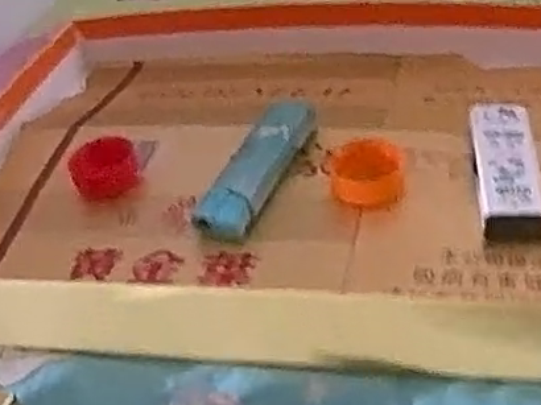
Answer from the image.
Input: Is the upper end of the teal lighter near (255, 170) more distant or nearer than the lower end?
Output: More distant
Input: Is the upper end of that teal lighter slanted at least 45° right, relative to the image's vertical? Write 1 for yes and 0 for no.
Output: 0
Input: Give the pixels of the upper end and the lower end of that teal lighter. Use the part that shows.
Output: (304, 100) and (207, 241)
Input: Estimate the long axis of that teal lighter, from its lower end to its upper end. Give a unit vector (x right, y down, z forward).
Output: [0.39, -0.63, 0.67]
